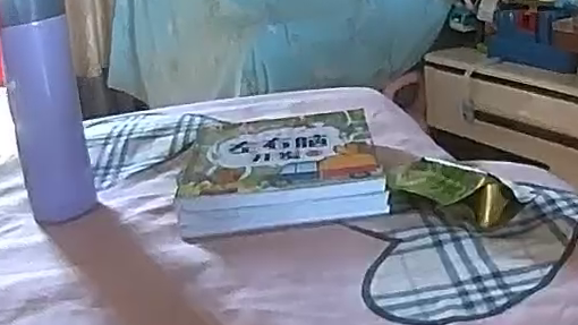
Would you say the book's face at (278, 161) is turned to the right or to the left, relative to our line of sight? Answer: Left
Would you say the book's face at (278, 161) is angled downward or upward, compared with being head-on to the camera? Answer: Up
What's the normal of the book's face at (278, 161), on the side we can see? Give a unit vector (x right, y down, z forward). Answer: (-0.11, -0.93, -0.36)
